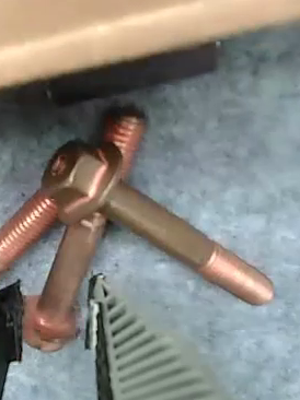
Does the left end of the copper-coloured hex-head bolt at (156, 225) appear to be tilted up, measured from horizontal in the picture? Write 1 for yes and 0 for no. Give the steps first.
Ends: left (52, 159); right (271, 298)
Result: 1

